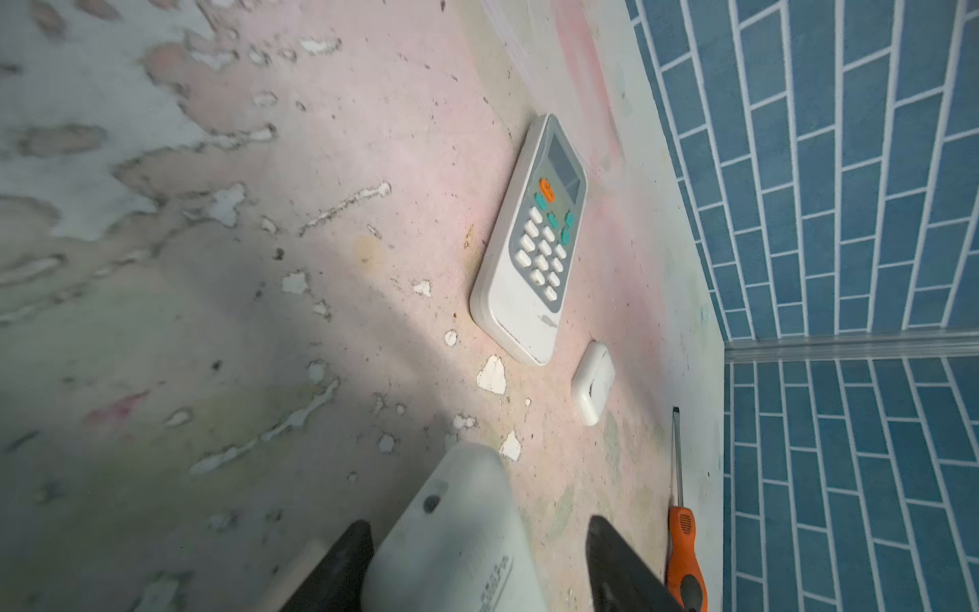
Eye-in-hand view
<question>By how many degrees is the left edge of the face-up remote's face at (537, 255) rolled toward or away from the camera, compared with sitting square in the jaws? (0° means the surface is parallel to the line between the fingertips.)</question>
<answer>45 degrees toward</answer>
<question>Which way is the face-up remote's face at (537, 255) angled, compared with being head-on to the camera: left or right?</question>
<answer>right</answer>
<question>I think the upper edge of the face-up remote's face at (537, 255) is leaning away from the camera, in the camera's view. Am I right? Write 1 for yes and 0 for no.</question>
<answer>1</answer>
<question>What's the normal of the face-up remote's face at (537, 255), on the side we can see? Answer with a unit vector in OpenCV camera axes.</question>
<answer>x=0.75, y=-0.13, z=-0.65</answer>
